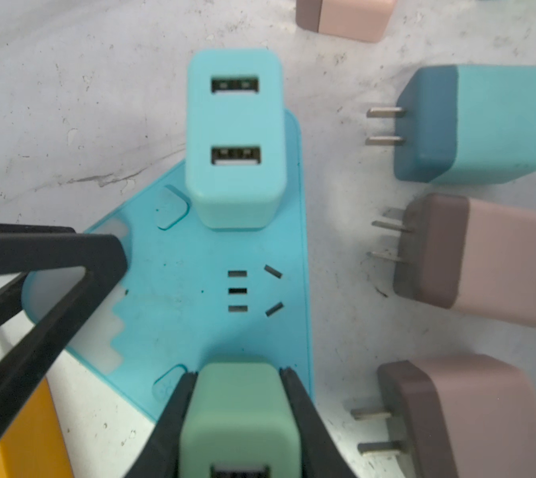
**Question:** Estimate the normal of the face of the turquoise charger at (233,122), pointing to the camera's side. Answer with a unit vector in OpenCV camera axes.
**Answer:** [0.07, -0.11, -0.99]

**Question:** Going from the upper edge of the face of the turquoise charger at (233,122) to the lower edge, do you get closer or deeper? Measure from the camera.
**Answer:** Closer.

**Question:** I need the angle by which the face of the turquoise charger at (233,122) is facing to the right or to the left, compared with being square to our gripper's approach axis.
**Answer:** 4 degrees to the left.

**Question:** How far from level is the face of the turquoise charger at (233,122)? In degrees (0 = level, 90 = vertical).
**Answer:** 9 degrees.

